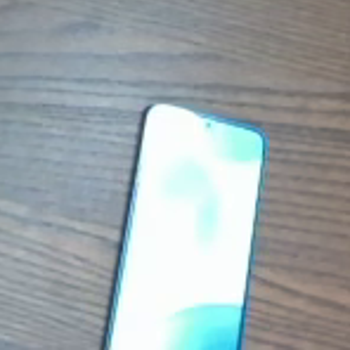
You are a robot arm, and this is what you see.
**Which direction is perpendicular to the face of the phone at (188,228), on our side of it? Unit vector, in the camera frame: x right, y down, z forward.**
x=0.32, y=0.04, z=-0.95

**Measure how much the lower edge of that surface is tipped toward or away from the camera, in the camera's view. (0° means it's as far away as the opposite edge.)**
away by 6°

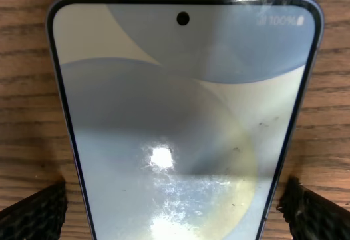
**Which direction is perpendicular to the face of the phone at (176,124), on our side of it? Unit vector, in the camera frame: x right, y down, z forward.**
x=-0.01, y=0.44, z=-0.90

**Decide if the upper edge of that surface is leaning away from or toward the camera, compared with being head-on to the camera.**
toward

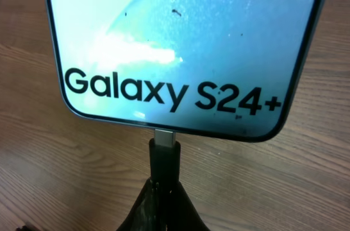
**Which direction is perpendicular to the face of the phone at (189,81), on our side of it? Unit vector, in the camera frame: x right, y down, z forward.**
x=-0.18, y=0.38, z=-0.91

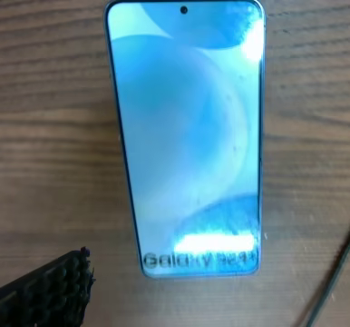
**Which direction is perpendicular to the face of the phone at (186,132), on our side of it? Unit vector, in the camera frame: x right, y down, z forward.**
x=-0.14, y=0.33, z=-0.93

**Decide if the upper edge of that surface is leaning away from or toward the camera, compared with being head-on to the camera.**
toward

